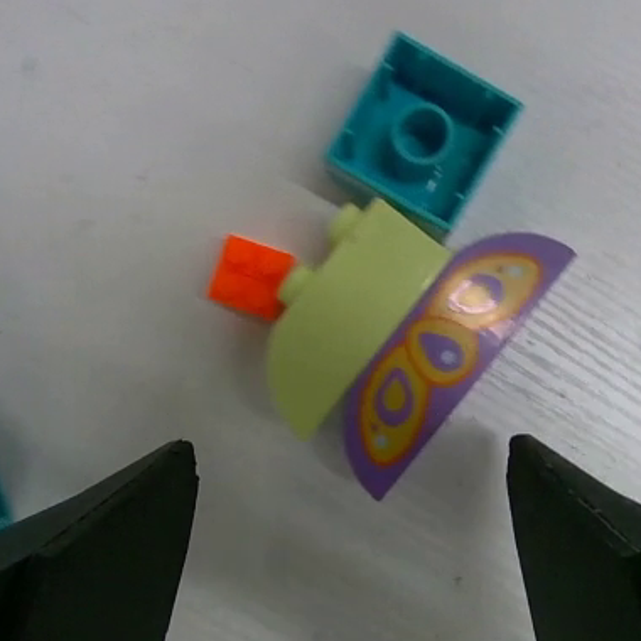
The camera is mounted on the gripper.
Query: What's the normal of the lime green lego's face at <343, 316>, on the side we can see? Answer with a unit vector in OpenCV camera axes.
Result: x=-0.09, y=-0.05, z=-0.99
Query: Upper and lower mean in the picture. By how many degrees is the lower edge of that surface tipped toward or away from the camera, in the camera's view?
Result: Toward by 3°
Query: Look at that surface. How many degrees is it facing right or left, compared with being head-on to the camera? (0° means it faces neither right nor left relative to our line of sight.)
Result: Left by 3°
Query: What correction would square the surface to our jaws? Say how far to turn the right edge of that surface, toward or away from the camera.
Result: 0°
